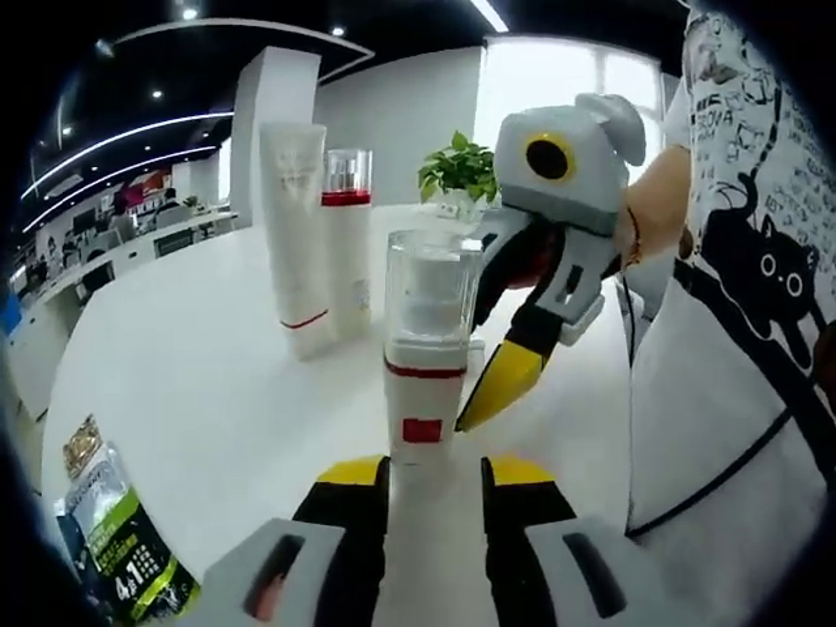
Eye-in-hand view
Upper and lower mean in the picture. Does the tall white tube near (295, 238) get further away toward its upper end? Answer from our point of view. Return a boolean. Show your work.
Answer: Ends: upper (295, 120); lower (311, 357)
Axis, lower to upper (right, down, forward): [0.03, -0.90, -0.43]
Result: false
